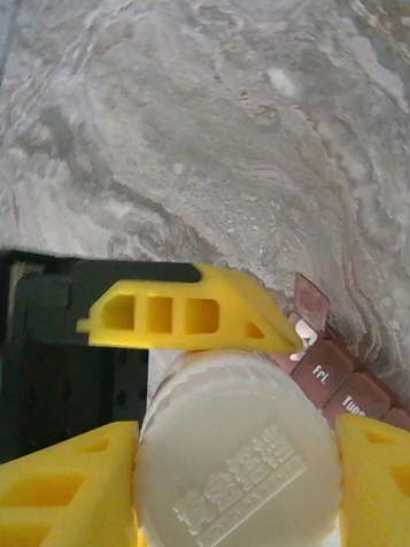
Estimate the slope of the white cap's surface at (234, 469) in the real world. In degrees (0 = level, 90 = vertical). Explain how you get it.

Normal (right, down, forward): x=-0.04, y=-0.17, z=-0.98
Up: x=-0.62, y=-0.06, z=-0.78
Result: 36°

